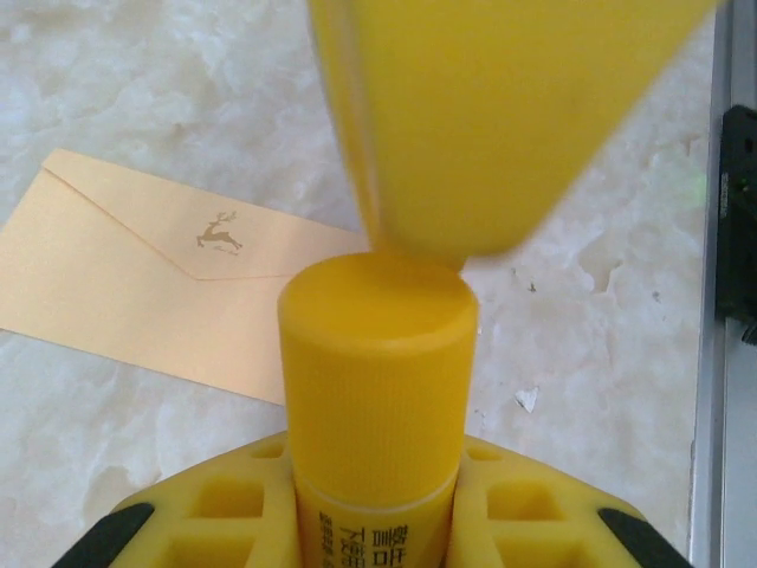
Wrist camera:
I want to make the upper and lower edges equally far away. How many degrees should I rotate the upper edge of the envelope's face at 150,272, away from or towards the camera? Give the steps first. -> Normal (right, down, forward): [0.16, -0.39, -0.91]
Result: Turn it 25 degrees towards the camera.
